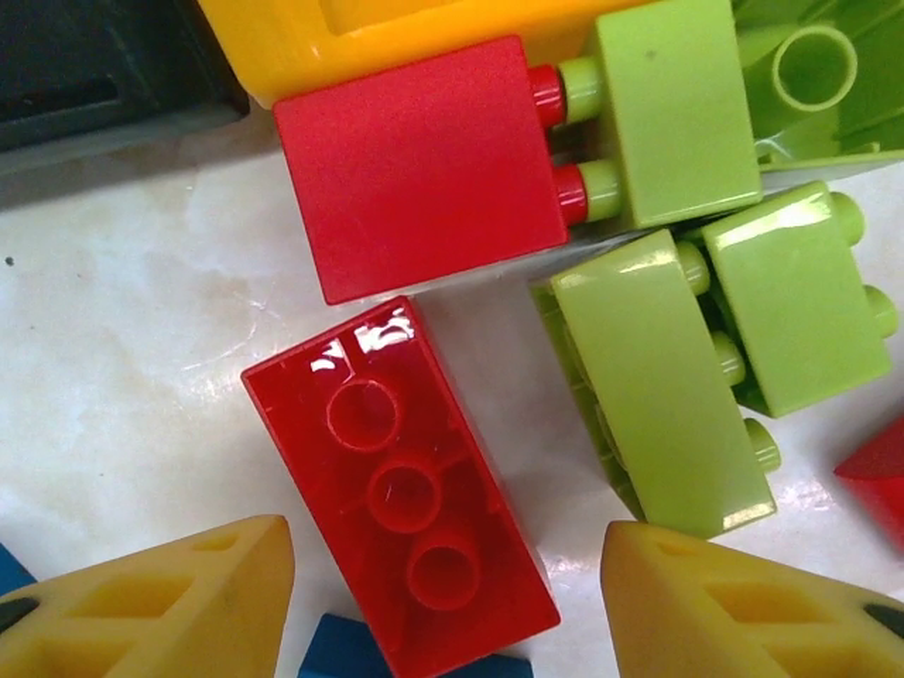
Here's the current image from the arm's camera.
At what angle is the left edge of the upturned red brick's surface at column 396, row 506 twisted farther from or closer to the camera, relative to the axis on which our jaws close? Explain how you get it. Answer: Normal (right, down, forward): [0.02, 0.08, -1.00]
Line between the fingertips: [1.00, 0.01, 0.01]
Result: 1° closer to the camera
